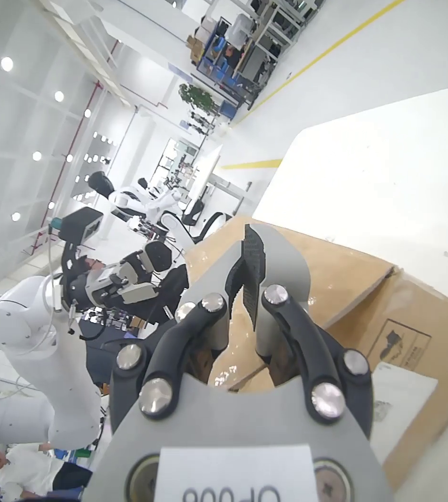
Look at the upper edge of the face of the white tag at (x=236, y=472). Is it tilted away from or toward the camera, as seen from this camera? Away.
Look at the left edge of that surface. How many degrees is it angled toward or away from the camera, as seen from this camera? 0 deg.
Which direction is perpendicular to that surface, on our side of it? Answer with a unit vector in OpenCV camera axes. x=-0.04, y=-0.82, z=-0.57
